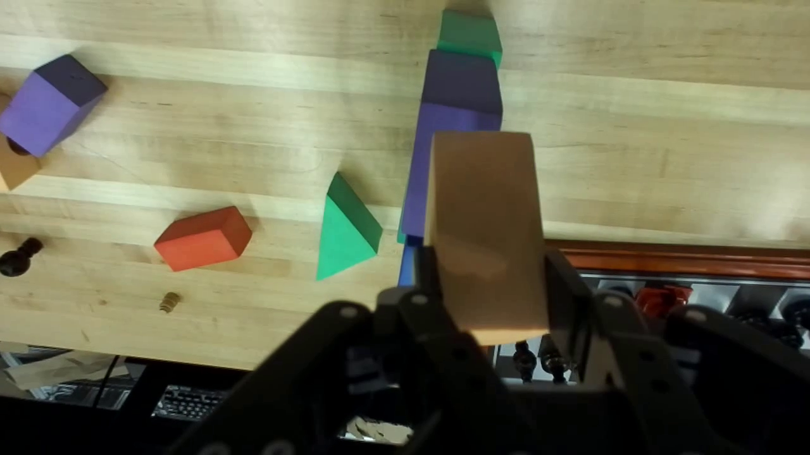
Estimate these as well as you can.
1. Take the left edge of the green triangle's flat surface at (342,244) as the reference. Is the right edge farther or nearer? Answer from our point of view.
nearer
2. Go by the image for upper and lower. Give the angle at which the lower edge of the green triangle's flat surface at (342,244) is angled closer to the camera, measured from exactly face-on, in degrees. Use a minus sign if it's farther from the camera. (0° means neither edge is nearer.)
-39
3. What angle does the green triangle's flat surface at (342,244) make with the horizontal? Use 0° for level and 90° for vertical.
1 deg
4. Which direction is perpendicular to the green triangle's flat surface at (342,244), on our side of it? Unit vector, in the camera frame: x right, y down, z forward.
[-0.10, 0.59, -0.80]
